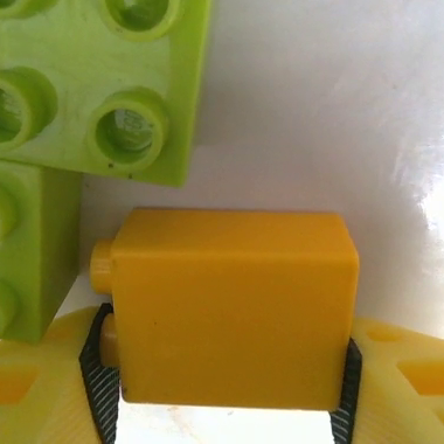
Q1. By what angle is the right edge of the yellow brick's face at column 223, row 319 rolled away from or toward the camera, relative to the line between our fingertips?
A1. 2 degrees toward

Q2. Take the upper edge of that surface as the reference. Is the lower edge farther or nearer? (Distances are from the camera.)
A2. farther

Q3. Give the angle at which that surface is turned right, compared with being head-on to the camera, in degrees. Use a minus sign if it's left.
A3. -2

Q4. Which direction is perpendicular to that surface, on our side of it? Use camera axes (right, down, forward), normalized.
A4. [-0.03, 0.43, -0.90]

